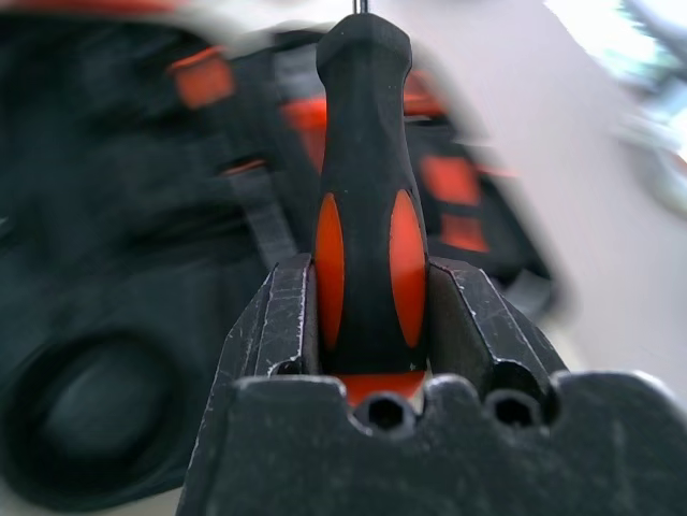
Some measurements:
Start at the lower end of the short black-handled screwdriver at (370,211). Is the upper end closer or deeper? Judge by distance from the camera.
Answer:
Deeper
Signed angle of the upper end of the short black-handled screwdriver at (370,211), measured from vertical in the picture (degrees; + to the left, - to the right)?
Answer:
3
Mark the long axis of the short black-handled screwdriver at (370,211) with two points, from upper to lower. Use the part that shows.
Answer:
(359,0) and (379,404)
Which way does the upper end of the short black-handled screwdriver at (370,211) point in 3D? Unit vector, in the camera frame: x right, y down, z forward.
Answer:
[-0.03, -0.97, 0.25]
